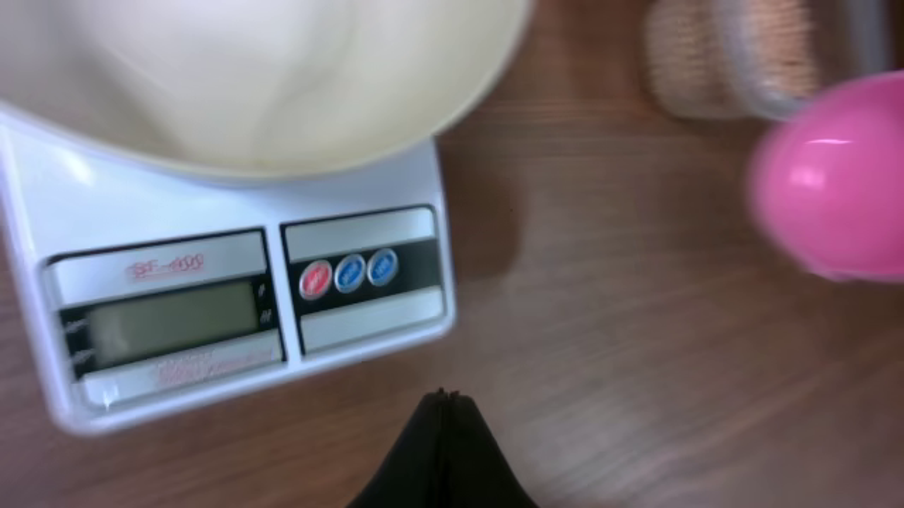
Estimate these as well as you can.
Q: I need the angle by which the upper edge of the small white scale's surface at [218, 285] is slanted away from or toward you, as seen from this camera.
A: toward by 8°
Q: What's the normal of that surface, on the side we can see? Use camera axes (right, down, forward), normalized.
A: [0.48, 0.08, -0.87]
